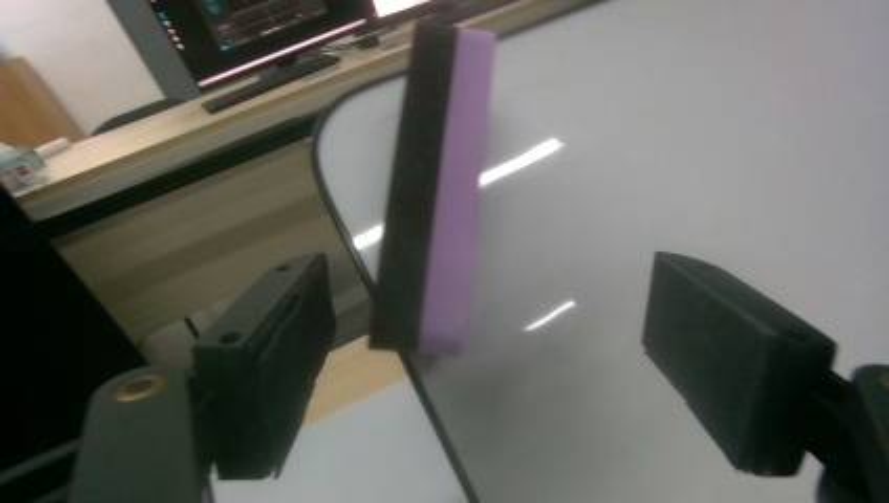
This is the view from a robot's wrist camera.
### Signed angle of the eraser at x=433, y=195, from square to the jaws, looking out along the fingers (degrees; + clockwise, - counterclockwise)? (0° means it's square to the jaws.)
8

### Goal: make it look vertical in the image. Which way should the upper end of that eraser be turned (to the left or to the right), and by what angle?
turn it left by 7 degrees

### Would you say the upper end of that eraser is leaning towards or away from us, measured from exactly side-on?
away

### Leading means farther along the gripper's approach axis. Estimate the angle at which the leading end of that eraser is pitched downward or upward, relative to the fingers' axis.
up by 64 degrees

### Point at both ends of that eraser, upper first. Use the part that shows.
x=455, y=26 and x=413, y=353

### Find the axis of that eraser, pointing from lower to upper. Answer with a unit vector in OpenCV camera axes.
[0.12, -0.98, 0.15]

